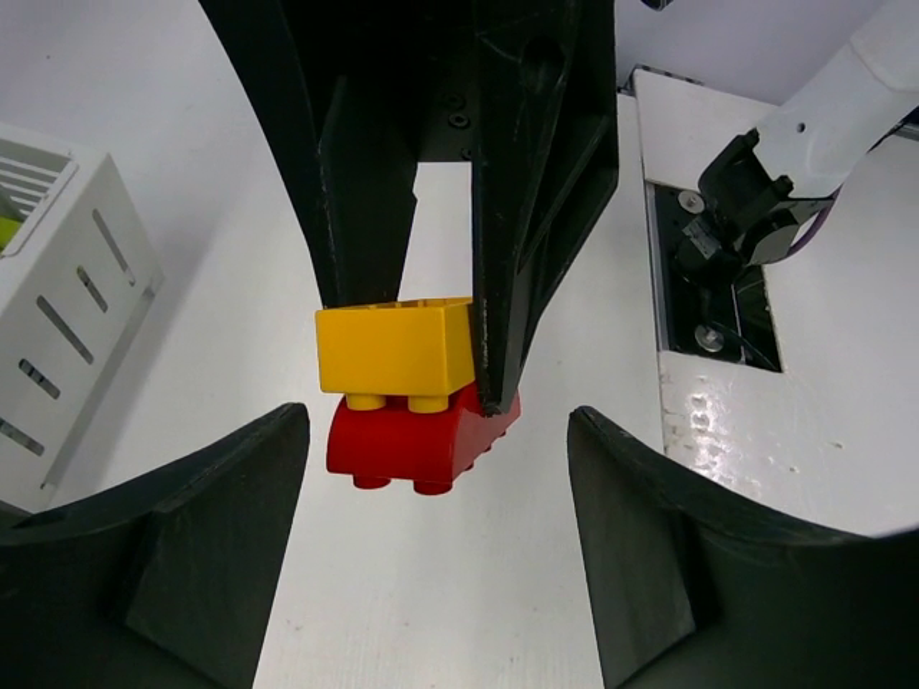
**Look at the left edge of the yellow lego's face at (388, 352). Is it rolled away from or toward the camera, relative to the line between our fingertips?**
away from the camera

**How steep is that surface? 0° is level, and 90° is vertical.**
45°

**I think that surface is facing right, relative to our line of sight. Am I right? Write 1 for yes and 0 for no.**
0

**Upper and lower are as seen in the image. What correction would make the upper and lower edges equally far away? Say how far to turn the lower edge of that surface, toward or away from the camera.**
turn it 7° toward the camera

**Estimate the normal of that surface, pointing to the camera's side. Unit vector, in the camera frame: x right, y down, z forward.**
[-0.30, 0.10, -0.95]

